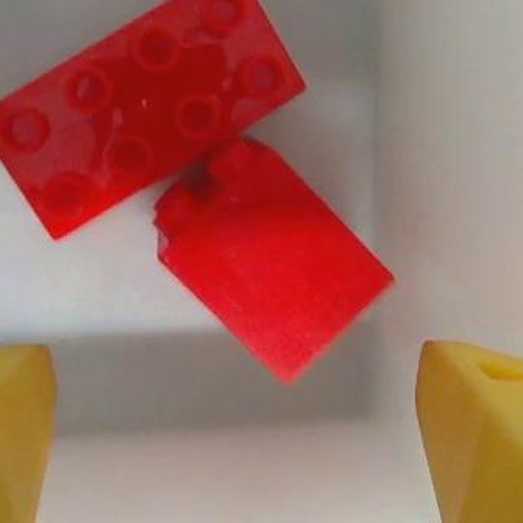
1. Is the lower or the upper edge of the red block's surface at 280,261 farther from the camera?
Lower
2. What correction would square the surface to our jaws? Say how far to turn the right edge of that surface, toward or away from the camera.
Turn it toward the camera by 6 degrees
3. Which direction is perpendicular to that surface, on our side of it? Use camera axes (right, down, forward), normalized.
x=0.14, y=0.22, z=-0.97
